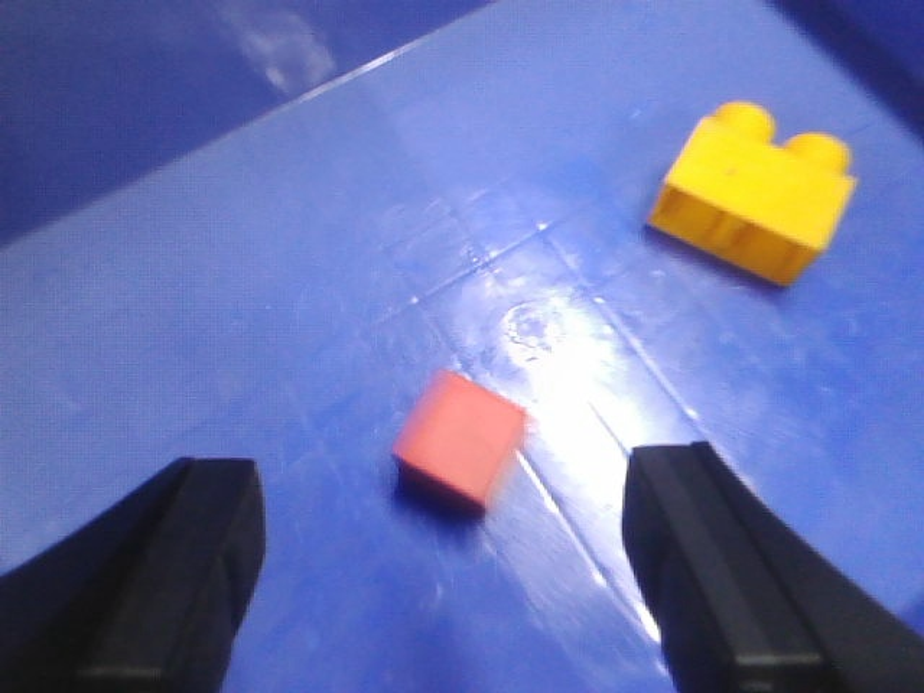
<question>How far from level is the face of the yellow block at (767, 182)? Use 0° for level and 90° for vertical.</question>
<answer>3 degrees</answer>
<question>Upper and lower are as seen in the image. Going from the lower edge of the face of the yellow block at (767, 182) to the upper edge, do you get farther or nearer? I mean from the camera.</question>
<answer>Farther</answer>
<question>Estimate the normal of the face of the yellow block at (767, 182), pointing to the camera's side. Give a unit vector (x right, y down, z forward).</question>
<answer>[-0.07, -0.35, -0.93]</answer>
